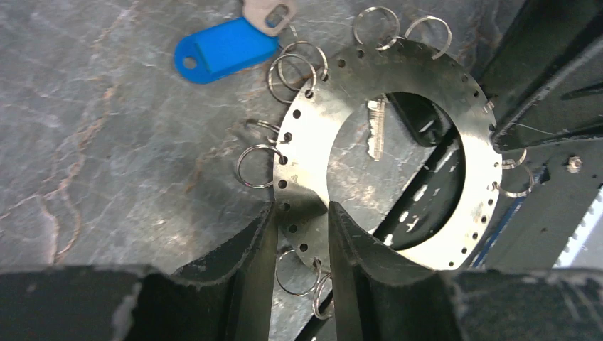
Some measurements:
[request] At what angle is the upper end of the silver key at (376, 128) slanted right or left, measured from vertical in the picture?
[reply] right by 1 deg
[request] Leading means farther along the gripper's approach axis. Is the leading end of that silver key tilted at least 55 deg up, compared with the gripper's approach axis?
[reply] no
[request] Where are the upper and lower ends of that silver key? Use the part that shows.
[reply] (377, 94) and (375, 160)
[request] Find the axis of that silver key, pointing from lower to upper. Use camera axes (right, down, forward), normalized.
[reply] (0.00, -1.00, -0.06)
